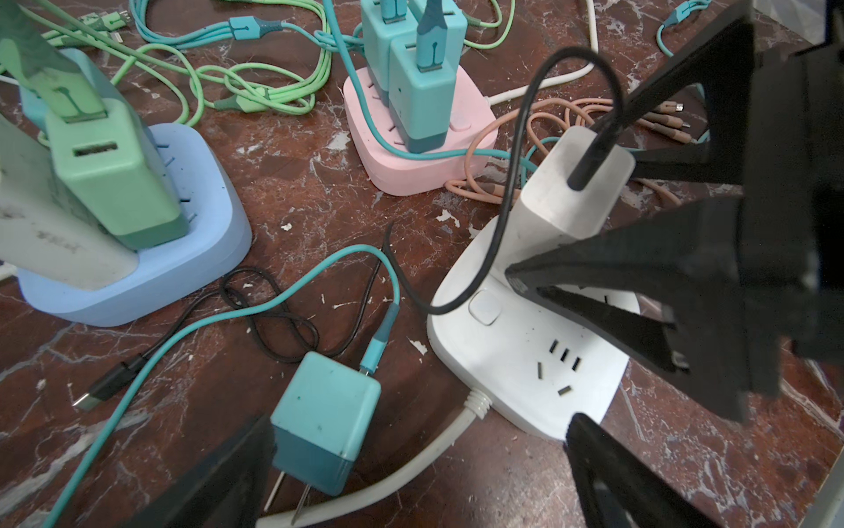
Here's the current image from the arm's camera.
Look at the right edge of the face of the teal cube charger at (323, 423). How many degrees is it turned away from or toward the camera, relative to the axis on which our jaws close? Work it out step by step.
Normal (right, down, forward): x=0.12, y=-0.46, z=-0.88
Line between the fingertips: x=1.00, y=0.00, z=0.02
Result: Away by 6 degrees

